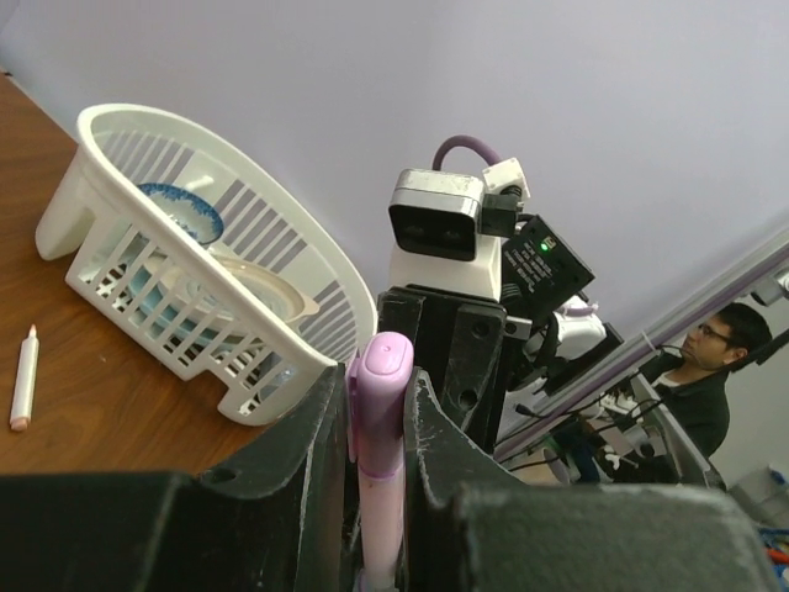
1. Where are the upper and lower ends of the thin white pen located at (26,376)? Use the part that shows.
(32,324) and (19,430)
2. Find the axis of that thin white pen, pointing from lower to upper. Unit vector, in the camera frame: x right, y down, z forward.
[-0.37, -0.70, 0.61]
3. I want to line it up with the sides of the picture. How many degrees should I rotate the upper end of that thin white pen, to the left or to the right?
turn it left by 7 degrees
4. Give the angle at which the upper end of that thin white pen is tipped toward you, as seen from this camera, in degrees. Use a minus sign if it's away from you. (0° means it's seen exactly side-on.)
-38
